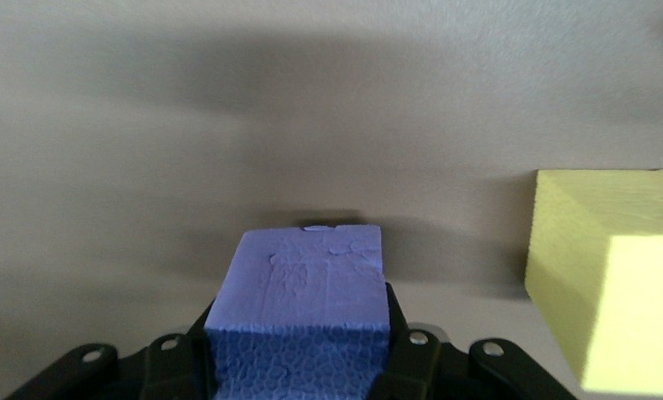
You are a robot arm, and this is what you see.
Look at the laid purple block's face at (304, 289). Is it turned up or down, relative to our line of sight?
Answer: up
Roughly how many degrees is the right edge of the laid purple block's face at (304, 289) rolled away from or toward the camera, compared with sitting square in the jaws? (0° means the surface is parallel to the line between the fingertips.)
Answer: 2° toward
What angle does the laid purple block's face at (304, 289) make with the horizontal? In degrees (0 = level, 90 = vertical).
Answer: 89°
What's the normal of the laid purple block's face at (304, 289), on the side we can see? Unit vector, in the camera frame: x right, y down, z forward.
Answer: (-0.04, -0.91, -0.42)
